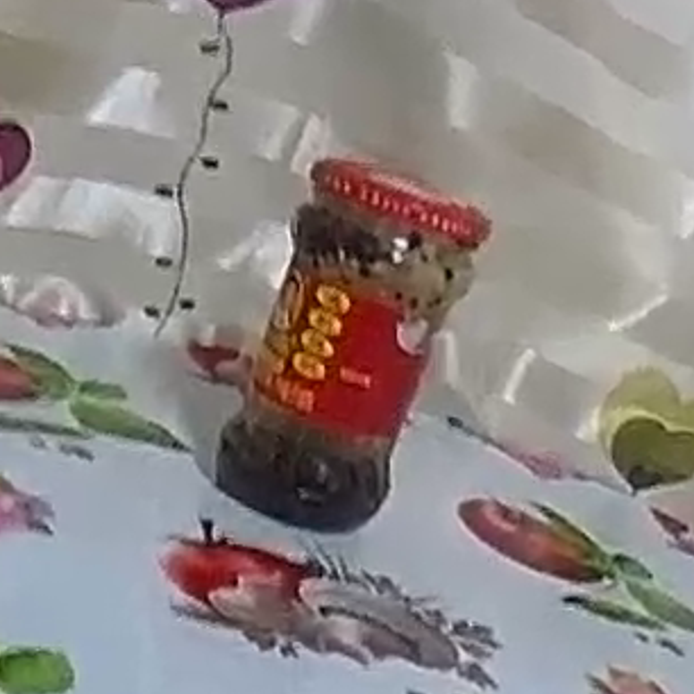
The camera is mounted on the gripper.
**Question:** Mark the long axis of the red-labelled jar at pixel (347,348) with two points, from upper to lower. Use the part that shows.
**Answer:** (402,173) and (292,525)

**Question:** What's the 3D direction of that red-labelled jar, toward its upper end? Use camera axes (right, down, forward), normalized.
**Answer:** [0.29, -0.92, -0.25]

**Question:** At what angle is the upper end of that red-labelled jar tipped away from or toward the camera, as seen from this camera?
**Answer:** 15 deg toward

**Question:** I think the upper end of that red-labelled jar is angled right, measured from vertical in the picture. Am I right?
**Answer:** Yes

